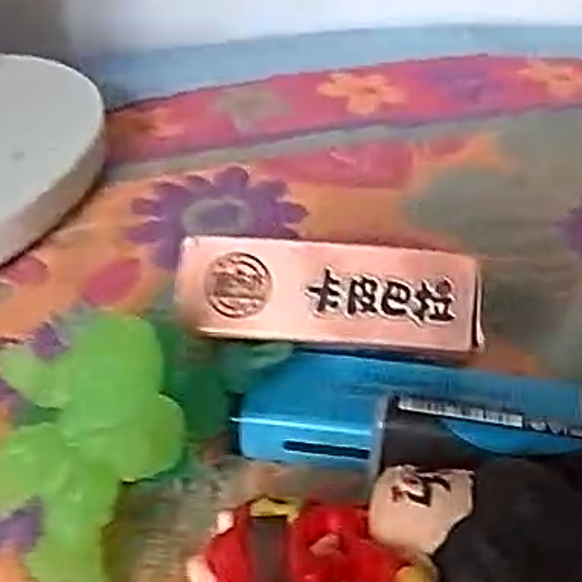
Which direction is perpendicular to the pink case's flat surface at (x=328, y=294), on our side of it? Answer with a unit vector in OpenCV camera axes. x=-0.09, y=-0.13, z=-0.99
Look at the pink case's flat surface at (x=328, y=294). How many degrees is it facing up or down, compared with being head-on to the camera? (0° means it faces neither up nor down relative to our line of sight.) up by 7 deg
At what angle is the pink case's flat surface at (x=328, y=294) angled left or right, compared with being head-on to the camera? left by 3 deg
